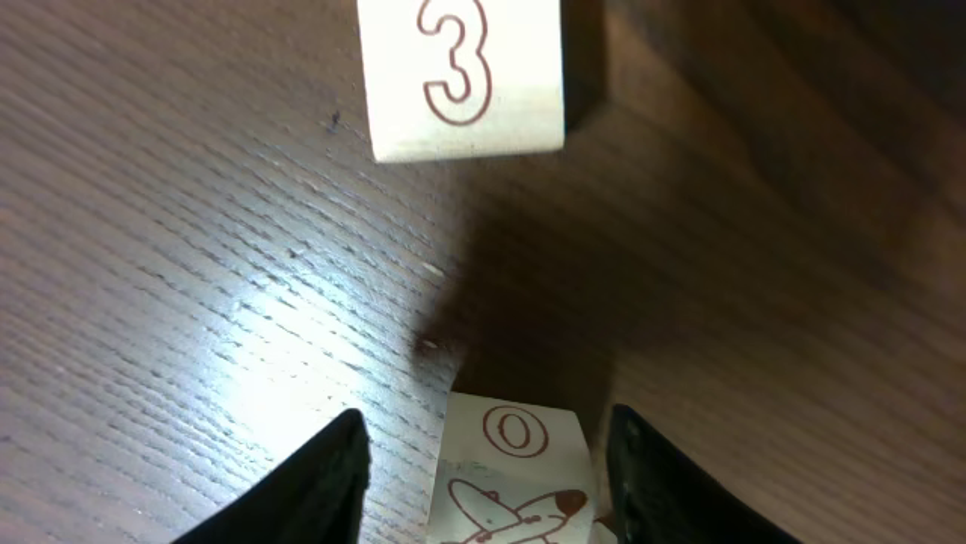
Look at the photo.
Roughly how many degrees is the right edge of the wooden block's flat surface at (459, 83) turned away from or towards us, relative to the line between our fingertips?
0°

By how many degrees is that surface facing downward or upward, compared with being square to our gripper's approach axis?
Upward by 13°

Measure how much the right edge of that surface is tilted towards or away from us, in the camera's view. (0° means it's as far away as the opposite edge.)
Towards us by 2°

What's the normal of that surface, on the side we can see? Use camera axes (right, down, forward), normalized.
x=0.00, y=0.20, z=-0.98

